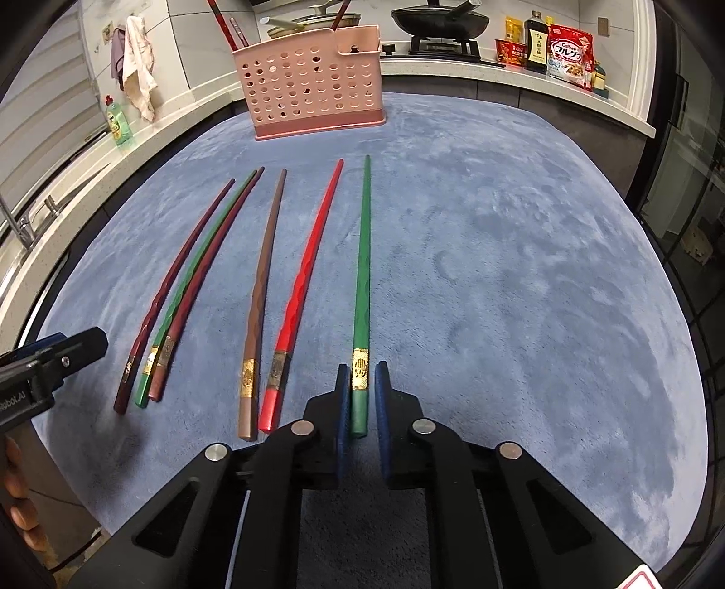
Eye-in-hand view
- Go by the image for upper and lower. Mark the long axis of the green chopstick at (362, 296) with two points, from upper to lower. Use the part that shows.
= (368, 155) and (357, 437)
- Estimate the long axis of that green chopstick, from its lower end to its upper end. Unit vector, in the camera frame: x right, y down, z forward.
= x=0.03, y=-0.79, z=0.61
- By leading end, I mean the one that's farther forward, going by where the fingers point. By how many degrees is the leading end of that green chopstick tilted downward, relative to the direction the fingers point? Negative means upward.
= -40
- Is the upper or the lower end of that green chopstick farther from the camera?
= the upper end
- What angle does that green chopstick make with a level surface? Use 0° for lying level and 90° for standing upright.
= 0°
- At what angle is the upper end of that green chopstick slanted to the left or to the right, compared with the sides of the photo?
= 2° to the right
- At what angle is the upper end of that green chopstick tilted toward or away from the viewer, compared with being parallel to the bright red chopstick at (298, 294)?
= 0°
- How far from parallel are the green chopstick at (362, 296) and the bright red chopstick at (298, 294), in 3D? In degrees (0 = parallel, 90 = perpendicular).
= 3°
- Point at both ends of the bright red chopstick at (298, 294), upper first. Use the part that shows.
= (341, 159) and (266, 433)
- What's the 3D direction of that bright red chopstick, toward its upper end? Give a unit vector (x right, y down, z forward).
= x=0.09, y=-0.79, z=0.61
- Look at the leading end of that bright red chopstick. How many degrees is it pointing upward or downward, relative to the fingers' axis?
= 40° upward
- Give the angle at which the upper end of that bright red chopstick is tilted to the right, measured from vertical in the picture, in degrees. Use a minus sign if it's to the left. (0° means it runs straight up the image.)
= 15
